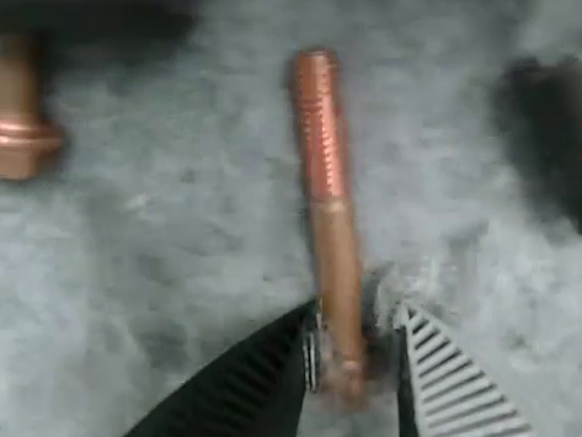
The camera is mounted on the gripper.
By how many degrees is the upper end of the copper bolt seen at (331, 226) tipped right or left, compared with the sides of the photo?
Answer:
left by 6 deg
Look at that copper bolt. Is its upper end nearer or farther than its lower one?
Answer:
nearer
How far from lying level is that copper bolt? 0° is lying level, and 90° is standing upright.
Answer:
5 deg
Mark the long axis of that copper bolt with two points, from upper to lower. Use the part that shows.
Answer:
(312, 49) and (351, 401)
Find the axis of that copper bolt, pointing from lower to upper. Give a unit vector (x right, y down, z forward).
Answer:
[-0.13, -0.96, -0.26]
